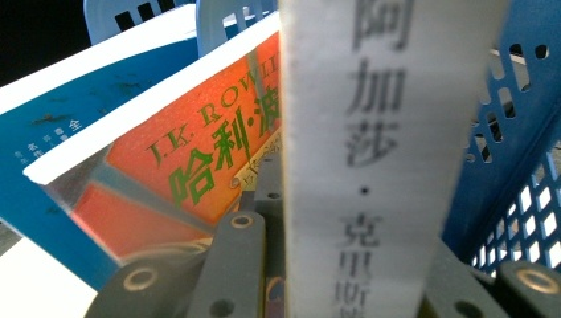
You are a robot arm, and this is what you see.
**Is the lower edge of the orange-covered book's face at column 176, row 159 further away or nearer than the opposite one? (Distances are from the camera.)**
further away

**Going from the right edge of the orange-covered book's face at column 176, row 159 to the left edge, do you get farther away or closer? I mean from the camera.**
closer

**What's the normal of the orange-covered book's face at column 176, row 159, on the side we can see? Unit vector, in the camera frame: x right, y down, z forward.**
x=0.79, y=0.29, z=-0.55

